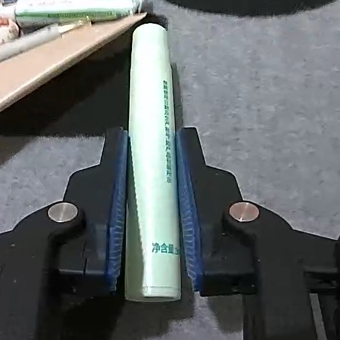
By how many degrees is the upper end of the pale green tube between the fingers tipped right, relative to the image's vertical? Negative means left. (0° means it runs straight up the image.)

-1

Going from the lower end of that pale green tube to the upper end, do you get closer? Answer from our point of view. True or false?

false

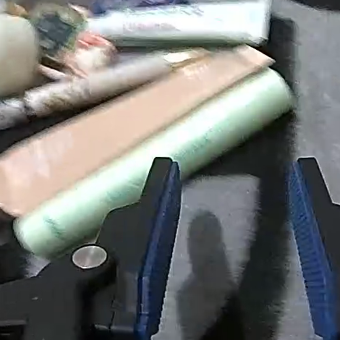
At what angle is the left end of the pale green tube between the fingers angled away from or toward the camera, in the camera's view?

8° away

